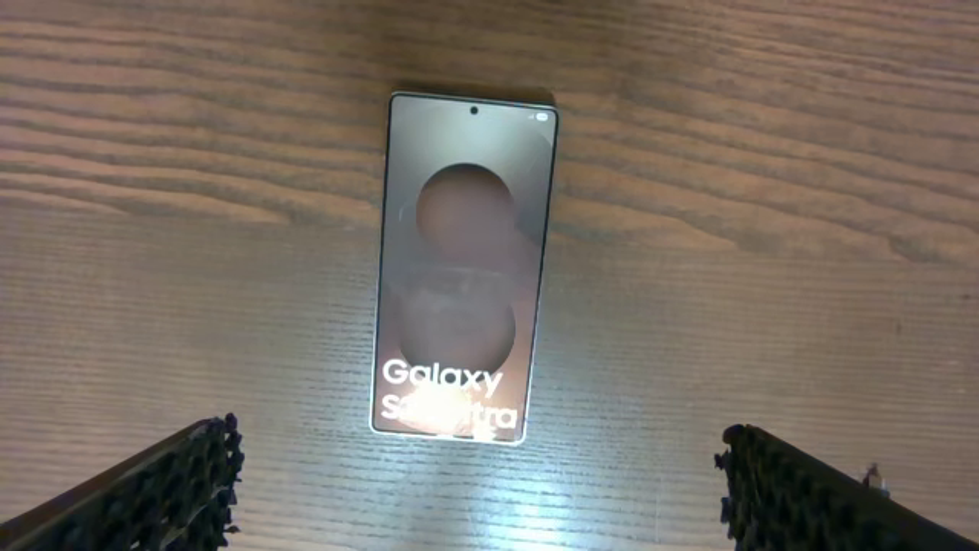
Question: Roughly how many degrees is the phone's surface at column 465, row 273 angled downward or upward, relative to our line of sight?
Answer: Downward by 10°.

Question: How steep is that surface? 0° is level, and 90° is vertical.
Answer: 1°.

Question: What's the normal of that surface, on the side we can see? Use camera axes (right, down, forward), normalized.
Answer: x=0.02, y=0.18, z=-0.98

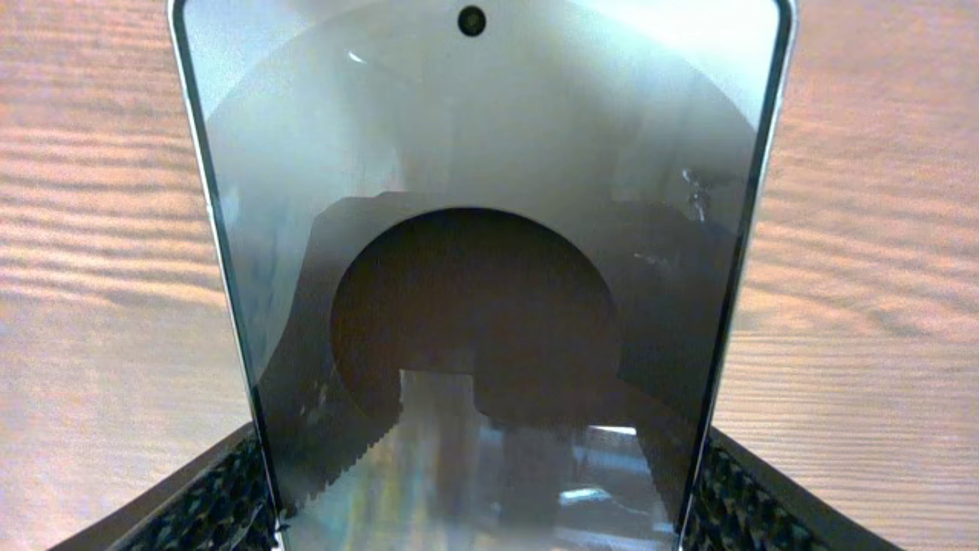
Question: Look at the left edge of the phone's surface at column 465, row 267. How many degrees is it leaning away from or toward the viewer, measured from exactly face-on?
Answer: Away from the viewer by 4°.

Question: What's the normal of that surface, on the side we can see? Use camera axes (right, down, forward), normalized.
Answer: x=-0.03, y=0.36, z=-0.93

